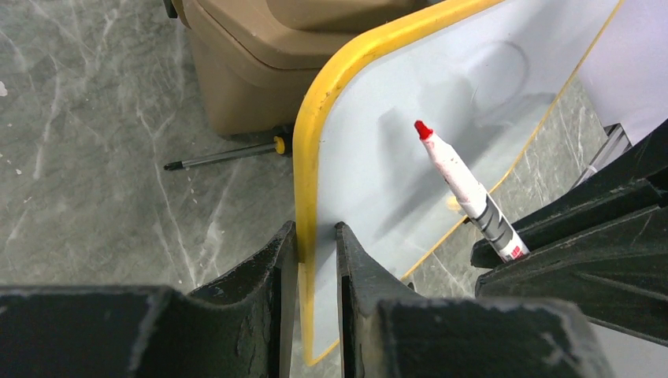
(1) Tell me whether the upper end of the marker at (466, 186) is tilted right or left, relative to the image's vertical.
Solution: Left.
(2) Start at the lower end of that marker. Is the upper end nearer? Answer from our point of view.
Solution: Yep.
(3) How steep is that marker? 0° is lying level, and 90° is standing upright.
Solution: 11 degrees.
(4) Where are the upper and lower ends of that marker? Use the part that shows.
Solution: (418, 119) and (518, 259)
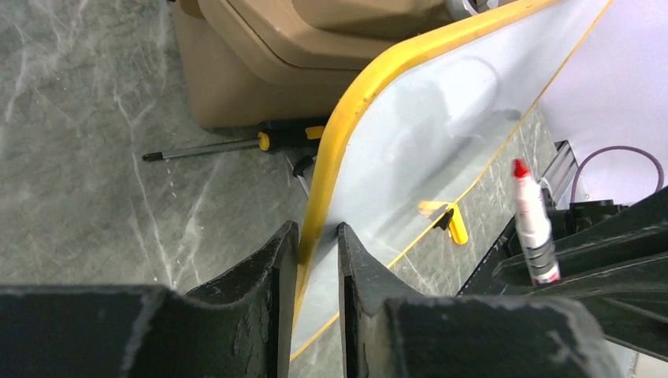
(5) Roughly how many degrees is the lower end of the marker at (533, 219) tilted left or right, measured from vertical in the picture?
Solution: Right by 11 degrees.
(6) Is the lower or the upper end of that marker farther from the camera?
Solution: Lower.
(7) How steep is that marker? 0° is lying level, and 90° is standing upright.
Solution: 18 degrees.
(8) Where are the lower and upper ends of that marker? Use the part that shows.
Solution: (546, 284) and (521, 158)
